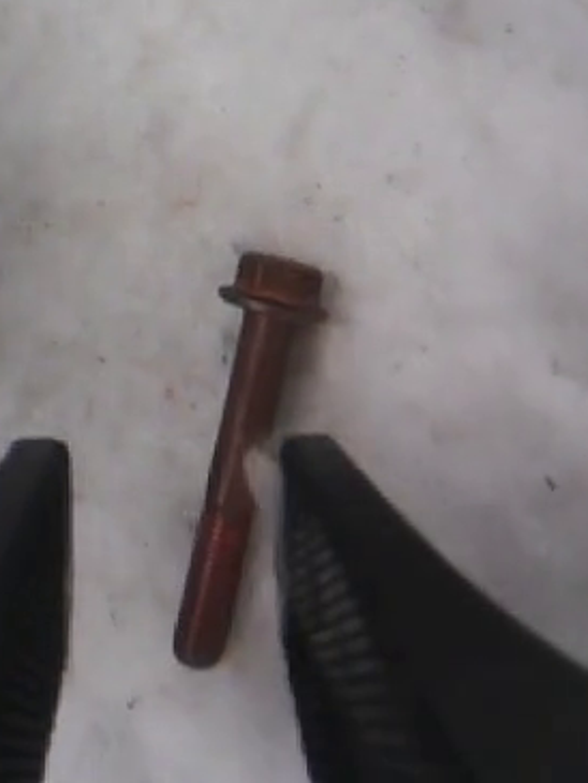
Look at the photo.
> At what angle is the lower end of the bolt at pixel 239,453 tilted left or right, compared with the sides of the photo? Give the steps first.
Ends: lower 190,666; upper 285,258
Result: 13° left
